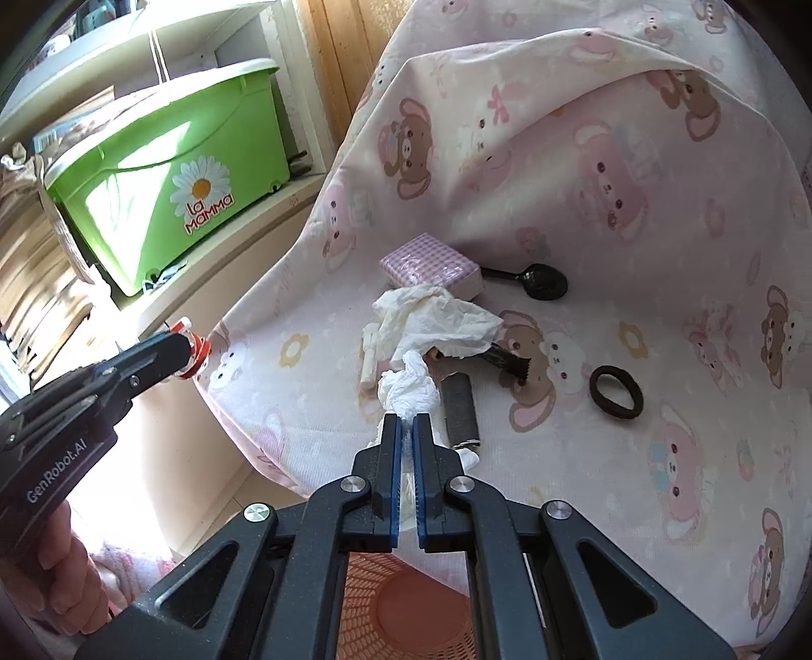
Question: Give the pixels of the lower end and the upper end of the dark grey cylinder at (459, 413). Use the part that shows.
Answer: (465, 453) and (452, 372)

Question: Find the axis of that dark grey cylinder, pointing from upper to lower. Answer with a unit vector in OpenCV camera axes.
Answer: (0.03, 0.65, -0.76)

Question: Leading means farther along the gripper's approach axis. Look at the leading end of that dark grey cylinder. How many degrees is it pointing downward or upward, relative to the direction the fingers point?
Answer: 28° up.

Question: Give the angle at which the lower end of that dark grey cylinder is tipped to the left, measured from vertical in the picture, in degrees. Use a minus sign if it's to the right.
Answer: -9

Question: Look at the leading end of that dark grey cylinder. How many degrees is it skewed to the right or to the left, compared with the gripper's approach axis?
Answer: 2° left.

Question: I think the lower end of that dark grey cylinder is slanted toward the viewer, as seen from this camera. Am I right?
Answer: Yes.

